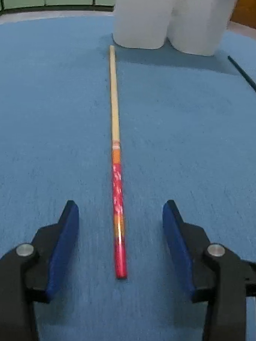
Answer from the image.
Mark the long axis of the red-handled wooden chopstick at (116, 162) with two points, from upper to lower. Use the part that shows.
(112, 45) and (121, 279)
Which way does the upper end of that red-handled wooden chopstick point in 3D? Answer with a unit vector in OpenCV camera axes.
(-0.06, -0.83, 0.56)
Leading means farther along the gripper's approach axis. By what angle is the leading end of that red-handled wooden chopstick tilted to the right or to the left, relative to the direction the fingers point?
3° left.
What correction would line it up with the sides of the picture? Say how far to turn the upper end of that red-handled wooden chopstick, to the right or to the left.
Turn it 2° right.
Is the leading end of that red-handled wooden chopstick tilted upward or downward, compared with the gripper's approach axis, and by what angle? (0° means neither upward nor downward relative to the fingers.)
36° up.
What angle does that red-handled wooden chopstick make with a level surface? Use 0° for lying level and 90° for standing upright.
0°.
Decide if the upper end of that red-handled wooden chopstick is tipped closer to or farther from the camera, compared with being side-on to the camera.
Farther.
